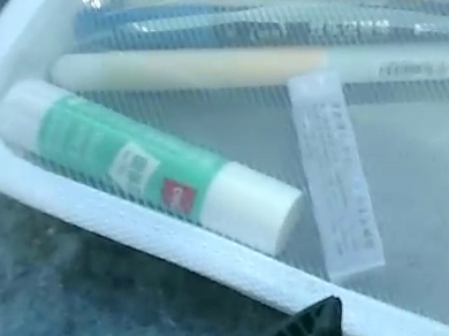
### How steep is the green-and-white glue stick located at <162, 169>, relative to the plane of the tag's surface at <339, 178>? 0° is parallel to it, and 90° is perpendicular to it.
7 degrees

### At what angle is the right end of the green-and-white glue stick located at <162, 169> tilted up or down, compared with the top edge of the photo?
23 degrees down

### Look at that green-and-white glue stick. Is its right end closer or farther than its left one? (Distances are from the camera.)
Closer

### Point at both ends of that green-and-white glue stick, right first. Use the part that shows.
<294, 226> and <1, 100>

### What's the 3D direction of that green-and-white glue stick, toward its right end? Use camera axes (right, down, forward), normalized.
(0.89, 0.39, -0.22)

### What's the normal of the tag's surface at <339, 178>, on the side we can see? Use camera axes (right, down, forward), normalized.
(-0.21, -0.34, -0.92)

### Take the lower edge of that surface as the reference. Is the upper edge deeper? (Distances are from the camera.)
Yep

